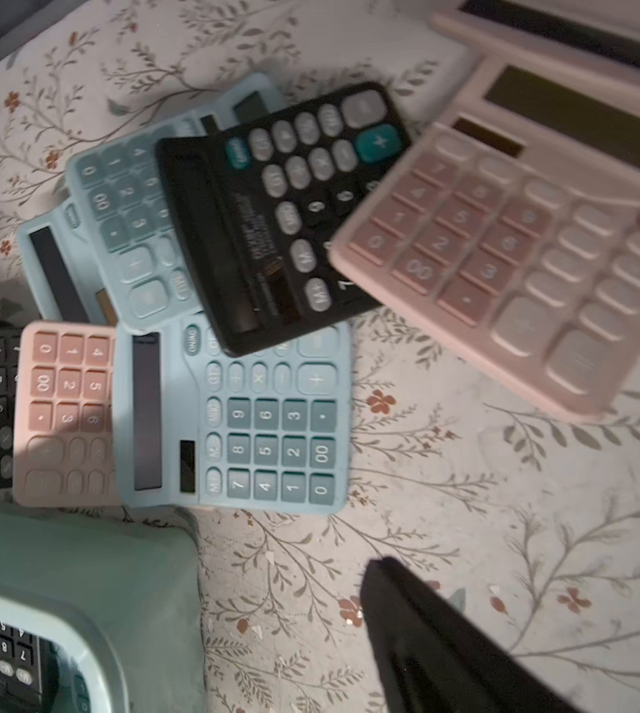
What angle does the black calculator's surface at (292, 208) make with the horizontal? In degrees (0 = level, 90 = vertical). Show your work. Normal (right, down, forward): x=0.35, y=-0.13, z=-0.93
Up: x=-0.11, y=0.05, z=-0.99
Result: 29°.
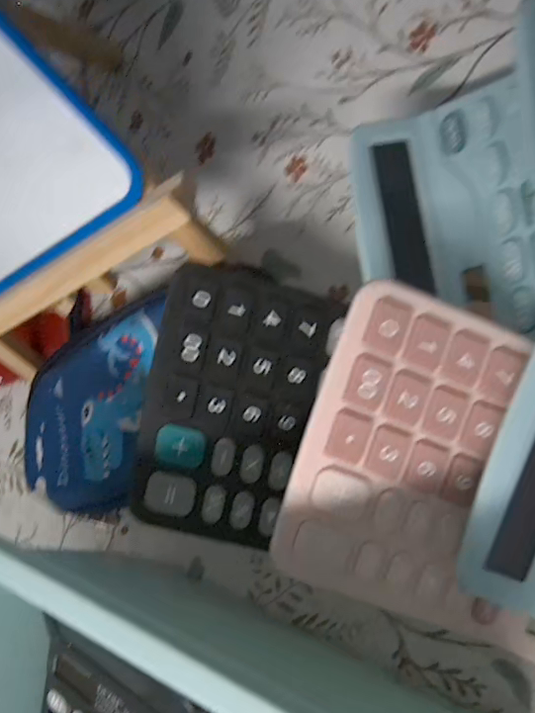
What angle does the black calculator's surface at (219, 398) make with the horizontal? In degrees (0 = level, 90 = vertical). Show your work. Normal (right, down, forward): x=0.07, y=-0.05, z=-1.00
Up: x=-0.57, y=-0.20, z=-0.80
Result: 40°.
